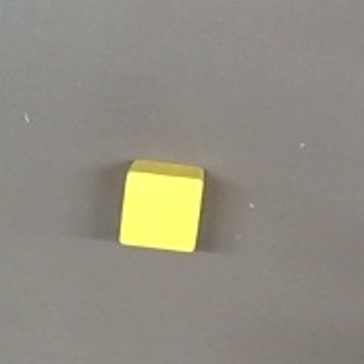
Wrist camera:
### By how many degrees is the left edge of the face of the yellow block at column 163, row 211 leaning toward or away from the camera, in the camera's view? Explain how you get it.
Normal (right, down, forward): (-0.05, 0.18, -0.98)
Result: away by 4 degrees

